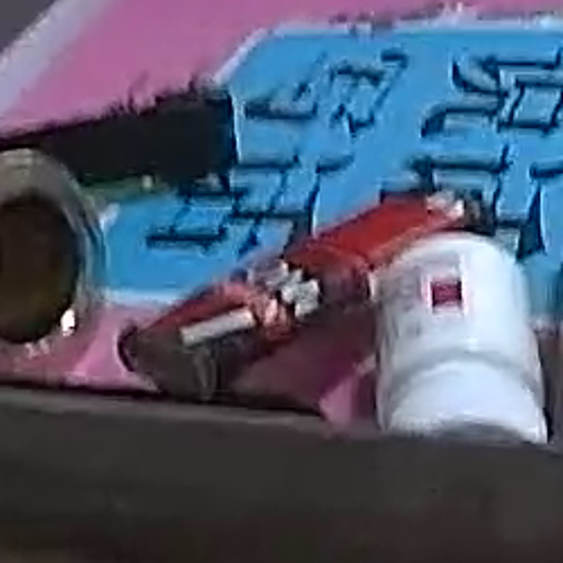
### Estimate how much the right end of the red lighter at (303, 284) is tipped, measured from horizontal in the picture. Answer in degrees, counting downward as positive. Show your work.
Ends: right (470, 184); left (138, 387)
Result: -32

